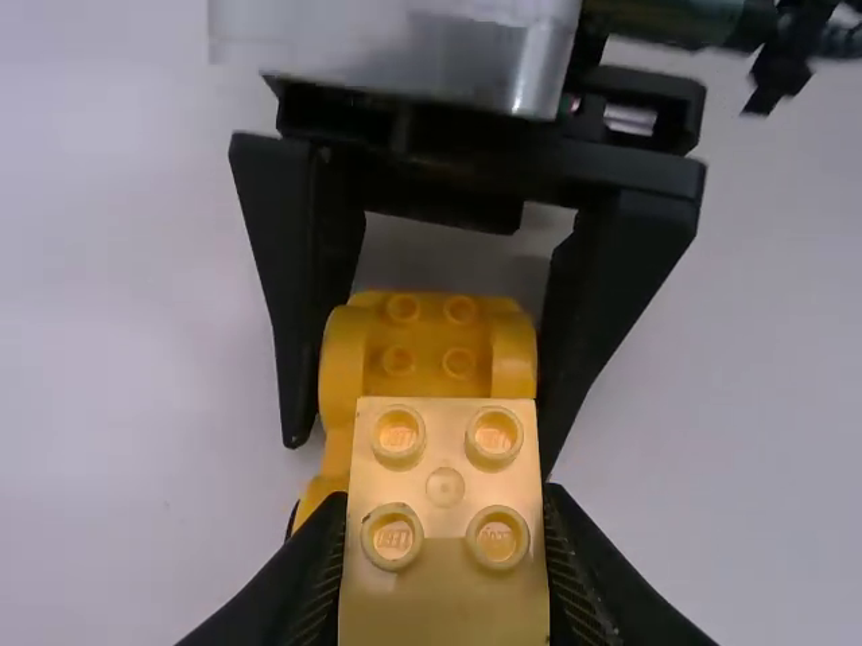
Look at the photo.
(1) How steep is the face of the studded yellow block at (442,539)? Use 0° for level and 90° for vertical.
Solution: 2°
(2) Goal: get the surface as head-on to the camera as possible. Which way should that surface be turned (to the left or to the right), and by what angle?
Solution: 0°
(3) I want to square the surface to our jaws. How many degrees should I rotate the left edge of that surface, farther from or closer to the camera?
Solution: turn it 1° farther from the camera
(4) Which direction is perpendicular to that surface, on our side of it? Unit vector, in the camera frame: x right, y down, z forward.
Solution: [-0.02, -0.46, -0.89]
